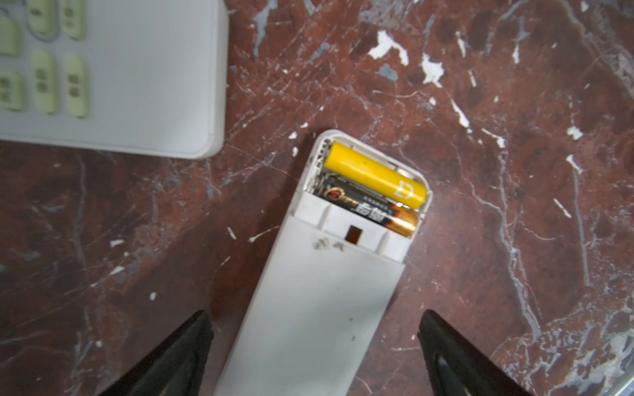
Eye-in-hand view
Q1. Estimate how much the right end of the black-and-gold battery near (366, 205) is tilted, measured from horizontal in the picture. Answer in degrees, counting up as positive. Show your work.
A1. Ends: right (415, 228); left (322, 183)
Result: -26

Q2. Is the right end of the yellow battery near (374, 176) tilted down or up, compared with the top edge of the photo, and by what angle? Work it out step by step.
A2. Ends: right (423, 201); left (329, 153)
Result: down by 27°

